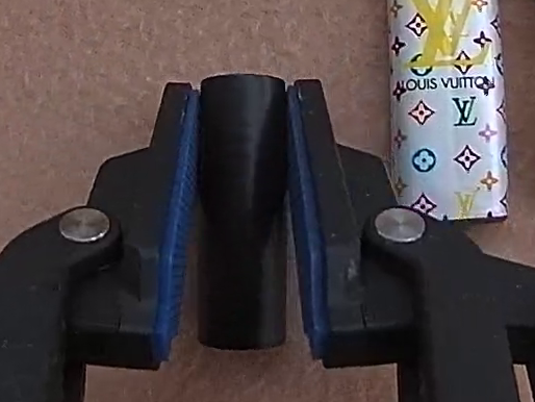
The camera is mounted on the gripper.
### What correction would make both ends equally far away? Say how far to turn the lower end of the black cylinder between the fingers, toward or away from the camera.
Turn it 9 degrees toward the camera.

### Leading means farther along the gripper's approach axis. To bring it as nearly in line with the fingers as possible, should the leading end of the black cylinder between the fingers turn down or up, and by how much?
Turn it 59 degrees down.

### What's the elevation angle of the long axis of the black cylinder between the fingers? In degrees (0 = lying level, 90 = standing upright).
8 degrees.

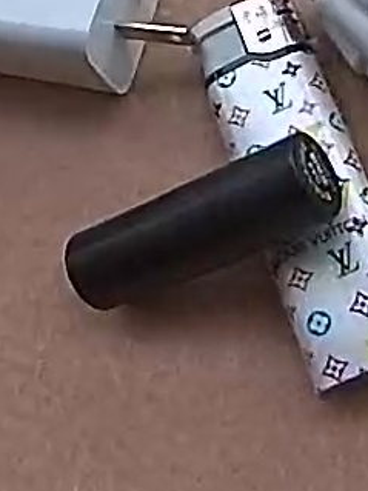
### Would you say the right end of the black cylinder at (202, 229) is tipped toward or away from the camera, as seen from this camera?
Toward.

